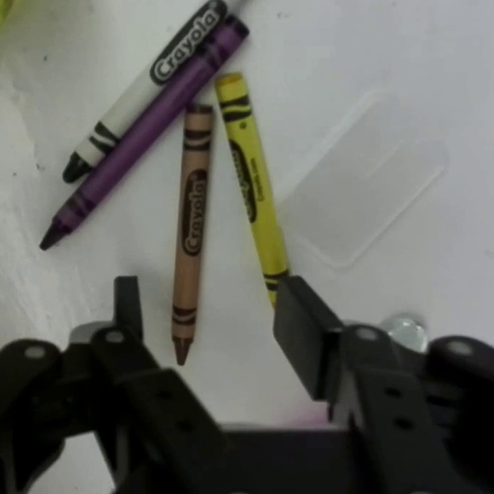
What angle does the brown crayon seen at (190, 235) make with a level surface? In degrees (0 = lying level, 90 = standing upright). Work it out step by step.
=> Ends: upper (199, 104); lower (181, 365)
Axis, lower to upper (right, down, forward): (0.10, -0.94, -0.32)
Up: (0.26, 0.33, -0.91)
Result: 0°
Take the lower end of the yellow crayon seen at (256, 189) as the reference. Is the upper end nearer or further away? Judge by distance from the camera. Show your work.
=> Ends: upper (227, 73); lower (284, 304)
Axis, lower to upper (right, down, forward): (-0.23, -0.89, -0.39)
Result: nearer
